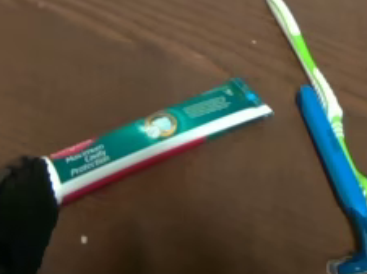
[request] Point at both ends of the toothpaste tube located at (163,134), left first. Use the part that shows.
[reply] (52,185) and (262,88)
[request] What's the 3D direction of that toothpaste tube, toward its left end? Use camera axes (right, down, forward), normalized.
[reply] x=-0.77, y=0.35, z=-0.53
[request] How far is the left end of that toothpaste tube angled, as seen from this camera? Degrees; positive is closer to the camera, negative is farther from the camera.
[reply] 31
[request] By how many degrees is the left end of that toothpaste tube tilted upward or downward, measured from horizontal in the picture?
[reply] Downward by 25 deg
